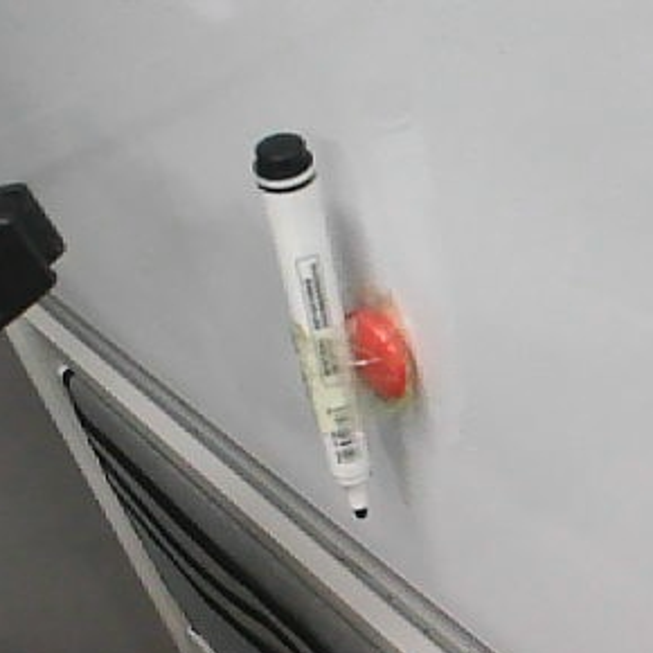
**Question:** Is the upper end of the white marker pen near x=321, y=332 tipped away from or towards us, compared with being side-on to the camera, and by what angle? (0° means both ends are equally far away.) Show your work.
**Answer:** Ends: upper x=278, y=133; lower x=360, y=517
Axis, lower to upper (right, down, forward): x=-0.16, y=-0.78, z=-0.60
Result: 39 degrees towards

